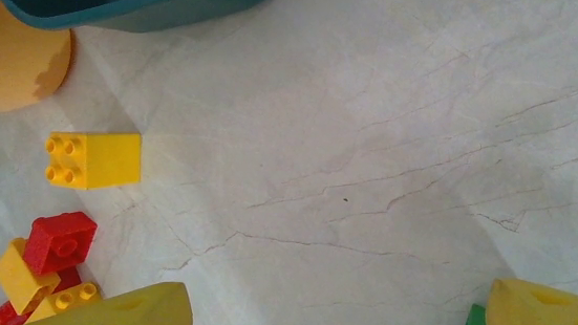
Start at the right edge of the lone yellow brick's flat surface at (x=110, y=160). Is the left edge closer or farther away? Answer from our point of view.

closer

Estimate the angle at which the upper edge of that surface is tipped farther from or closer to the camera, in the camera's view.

7 degrees closer to the camera

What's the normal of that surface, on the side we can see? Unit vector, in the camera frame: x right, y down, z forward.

[0.88, 0.09, -0.47]

